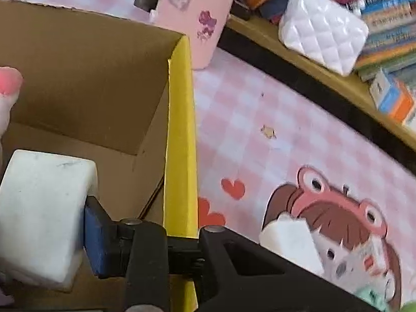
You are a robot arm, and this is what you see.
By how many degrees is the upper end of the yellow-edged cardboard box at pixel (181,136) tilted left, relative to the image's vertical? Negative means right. 0
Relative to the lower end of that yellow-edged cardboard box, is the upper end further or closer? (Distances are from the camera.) further
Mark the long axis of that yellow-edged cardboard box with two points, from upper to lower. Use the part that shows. (177,36) and (177,237)
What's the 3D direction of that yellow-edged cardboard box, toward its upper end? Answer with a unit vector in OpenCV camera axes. x=-0.05, y=-0.71, z=0.70
